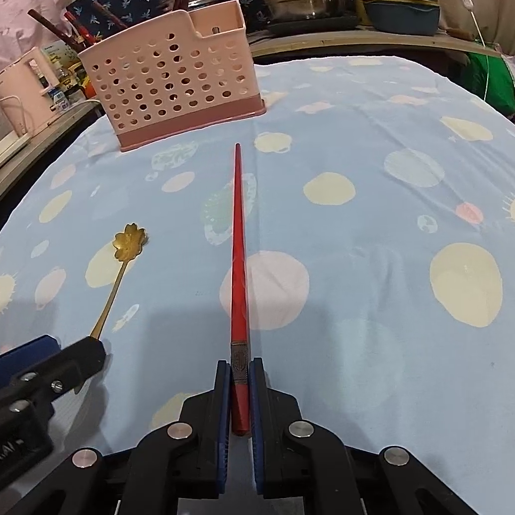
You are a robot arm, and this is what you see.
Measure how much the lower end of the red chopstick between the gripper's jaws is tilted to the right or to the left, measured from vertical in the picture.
right by 1 deg
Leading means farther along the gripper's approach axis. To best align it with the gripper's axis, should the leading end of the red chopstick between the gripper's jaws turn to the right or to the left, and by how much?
turn it right by 1 deg
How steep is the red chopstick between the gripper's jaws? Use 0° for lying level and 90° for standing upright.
2 deg
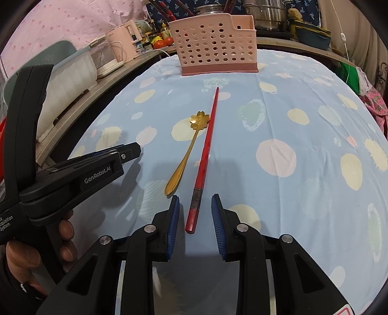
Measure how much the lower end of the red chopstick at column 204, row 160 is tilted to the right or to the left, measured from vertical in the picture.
left by 11 deg
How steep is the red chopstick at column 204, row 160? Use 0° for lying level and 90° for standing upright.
1 deg
